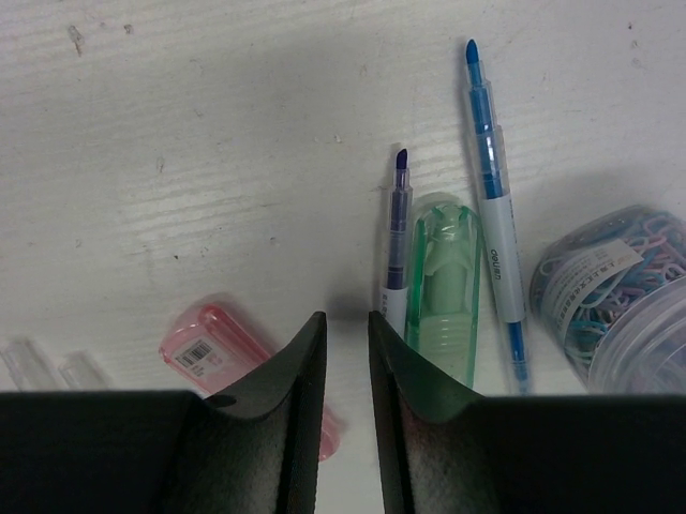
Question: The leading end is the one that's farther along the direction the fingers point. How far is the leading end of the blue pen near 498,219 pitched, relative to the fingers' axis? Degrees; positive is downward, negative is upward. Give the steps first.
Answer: Ends: upper 472,39; lower 522,393
Axis, lower to upper (right, down, forward): [-0.27, -0.89, -0.37]
Fingers: [0.01, -0.76, 0.65]
Result: -63

